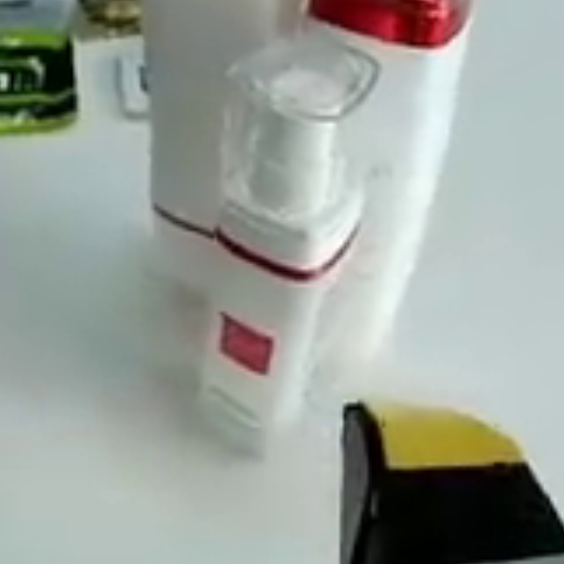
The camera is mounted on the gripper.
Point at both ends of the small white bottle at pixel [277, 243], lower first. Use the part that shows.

[245, 449] and [293, 34]

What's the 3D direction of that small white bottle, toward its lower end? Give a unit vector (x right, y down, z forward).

(-0.09, 0.76, 0.65)

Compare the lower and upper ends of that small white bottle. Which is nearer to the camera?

Upper

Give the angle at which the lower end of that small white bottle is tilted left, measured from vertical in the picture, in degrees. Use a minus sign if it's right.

7

